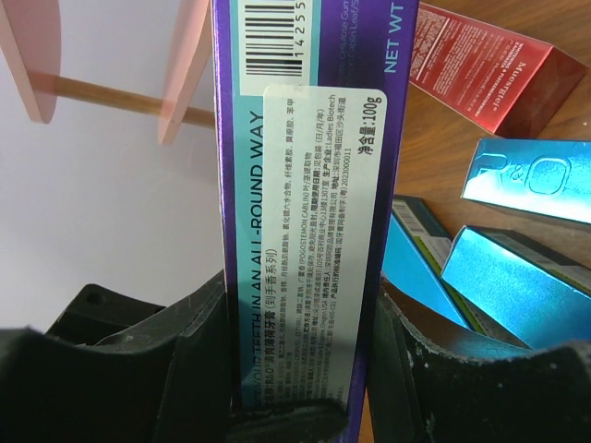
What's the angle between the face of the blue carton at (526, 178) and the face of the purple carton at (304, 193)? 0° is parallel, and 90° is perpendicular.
67°

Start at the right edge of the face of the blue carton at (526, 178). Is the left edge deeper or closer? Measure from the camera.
Deeper

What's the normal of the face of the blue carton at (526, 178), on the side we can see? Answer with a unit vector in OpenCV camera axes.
(-0.89, -0.08, -0.45)

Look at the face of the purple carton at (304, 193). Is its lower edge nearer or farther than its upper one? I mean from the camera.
Farther

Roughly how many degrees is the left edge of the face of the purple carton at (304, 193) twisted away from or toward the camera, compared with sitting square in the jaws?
1° toward

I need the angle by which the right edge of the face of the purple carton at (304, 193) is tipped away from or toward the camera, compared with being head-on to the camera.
1° away

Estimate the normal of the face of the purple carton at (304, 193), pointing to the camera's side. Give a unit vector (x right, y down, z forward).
(-0.01, 0.36, -0.93)

